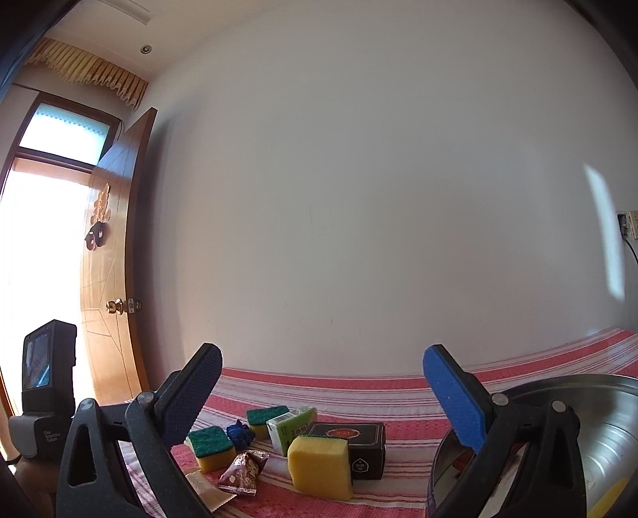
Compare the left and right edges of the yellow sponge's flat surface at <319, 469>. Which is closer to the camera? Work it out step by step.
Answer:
Normal (right, down, forward): (-0.28, -0.13, -0.95)
Result: Right.
